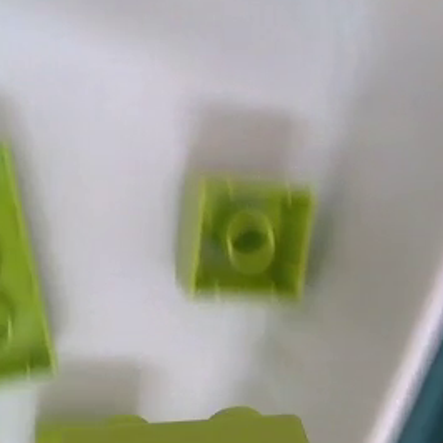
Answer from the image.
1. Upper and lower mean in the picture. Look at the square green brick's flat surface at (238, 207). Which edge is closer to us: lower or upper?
The upper edge
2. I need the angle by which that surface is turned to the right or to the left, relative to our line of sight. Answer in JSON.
{"direction": "right", "degrees": 15}
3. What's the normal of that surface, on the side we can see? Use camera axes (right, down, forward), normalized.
x=0.22, y=0.25, z=-0.94
